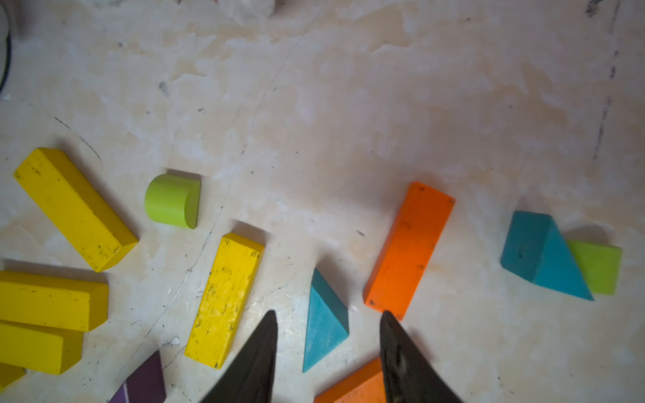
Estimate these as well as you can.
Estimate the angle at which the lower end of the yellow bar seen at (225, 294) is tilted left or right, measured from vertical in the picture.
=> 18 degrees left
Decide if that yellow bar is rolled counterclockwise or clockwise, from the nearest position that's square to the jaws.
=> Clockwise
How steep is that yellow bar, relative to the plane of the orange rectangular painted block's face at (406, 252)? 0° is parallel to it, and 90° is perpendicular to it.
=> 1 degree
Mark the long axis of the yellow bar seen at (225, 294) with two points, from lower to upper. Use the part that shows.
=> (202, 366) and (244, 236)
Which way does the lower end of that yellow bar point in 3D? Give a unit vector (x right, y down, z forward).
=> (-0.34, 0.94, 0.04)
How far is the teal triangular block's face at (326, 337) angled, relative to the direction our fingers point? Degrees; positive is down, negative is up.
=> -21
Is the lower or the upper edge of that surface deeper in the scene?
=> Lower
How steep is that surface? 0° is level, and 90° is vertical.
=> 7 degrees
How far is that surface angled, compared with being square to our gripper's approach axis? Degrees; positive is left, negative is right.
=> -6
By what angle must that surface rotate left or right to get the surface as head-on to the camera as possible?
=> Turn it 7 degrees left
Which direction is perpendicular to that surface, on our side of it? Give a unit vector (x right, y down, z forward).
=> (0.09, 0.11, -0.99)
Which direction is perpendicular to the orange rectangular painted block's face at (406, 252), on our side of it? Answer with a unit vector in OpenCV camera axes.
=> (-0.01, 0.06, -1.00)
